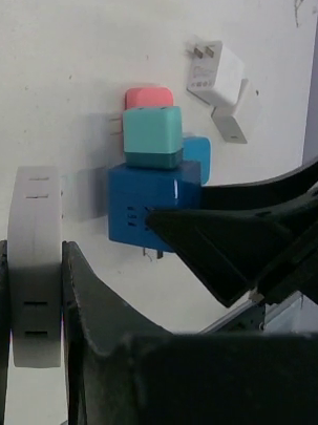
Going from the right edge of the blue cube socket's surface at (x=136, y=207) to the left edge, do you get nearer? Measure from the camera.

No.

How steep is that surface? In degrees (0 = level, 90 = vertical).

78°.

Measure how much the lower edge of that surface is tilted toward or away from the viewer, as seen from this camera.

Away by 18°.

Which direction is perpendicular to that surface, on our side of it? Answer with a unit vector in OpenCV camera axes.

(-0.39, 0.30, -0.87)

